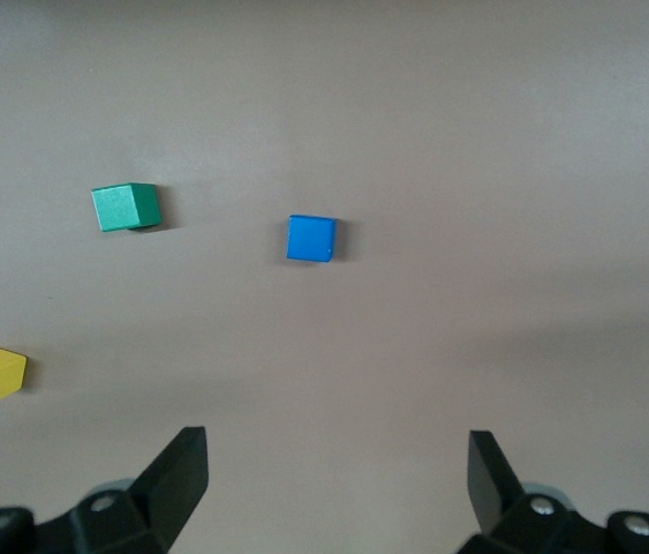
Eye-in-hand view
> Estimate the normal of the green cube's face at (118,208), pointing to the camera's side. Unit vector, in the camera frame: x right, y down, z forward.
x=-0.12, y=0.16, z=-0.98
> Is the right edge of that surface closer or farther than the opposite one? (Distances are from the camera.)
closer
